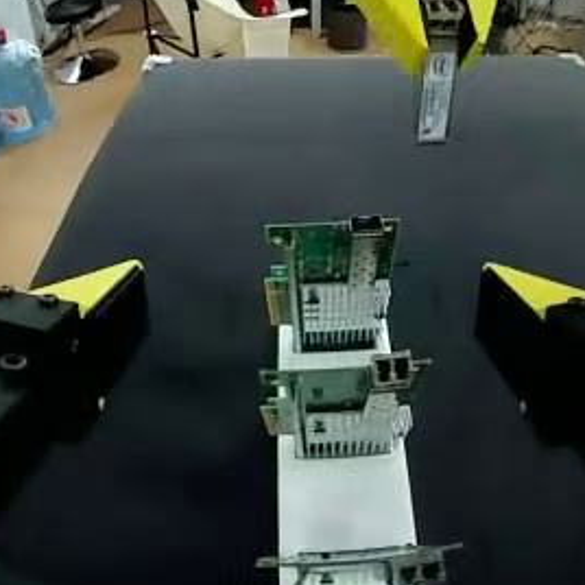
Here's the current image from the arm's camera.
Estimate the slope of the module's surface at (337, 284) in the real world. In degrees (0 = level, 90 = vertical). 88°
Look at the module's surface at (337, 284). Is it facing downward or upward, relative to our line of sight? downward
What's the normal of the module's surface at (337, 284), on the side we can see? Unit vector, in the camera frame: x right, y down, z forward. x=-0.02, y=0.81, z=-0.58
